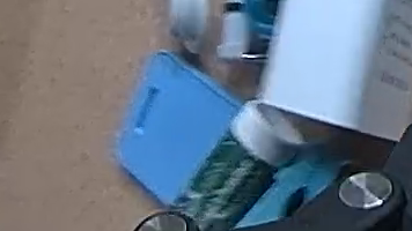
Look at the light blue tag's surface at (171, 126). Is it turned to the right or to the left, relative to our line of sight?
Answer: left
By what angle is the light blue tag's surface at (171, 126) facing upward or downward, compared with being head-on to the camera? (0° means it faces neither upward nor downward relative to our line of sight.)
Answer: 9° up
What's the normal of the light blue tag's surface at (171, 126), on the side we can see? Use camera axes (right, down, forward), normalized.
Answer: [-0.62, -0.13, -0.77]
